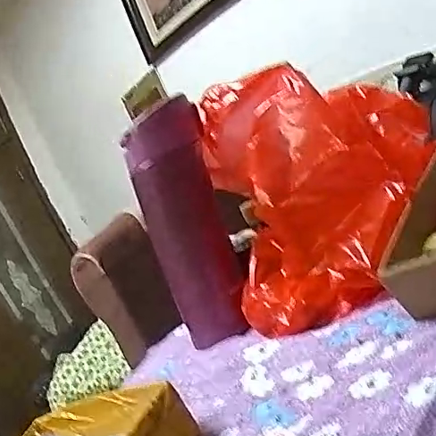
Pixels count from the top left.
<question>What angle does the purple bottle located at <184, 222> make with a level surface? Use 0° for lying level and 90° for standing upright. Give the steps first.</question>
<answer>Ends: lower <228, 338>; upper <150, 105>
Axis, upper to lower (right, down, forward): [0.36, 0.93, 0.02]
Up: [-0.51, -0.86, -0.09]
Result: 79 deg</answer>
